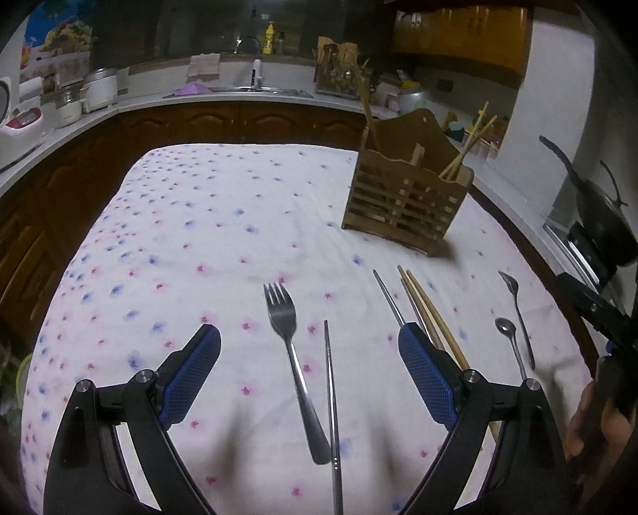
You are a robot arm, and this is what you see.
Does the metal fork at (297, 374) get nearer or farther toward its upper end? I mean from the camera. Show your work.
Ends: upper (274, 282); lower (324, 464)
Axis, lower to upper (right, down, forward): (-0.29, -0.71, 0.64)
Result: farther
